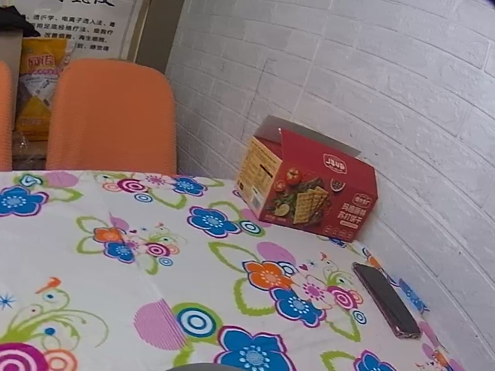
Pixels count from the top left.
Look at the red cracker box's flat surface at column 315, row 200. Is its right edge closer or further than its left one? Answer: further
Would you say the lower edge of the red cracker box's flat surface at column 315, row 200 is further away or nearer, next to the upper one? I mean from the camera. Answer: further away
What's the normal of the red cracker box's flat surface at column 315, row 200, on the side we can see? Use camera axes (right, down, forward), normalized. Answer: (0.34, 0.42, -0.84)
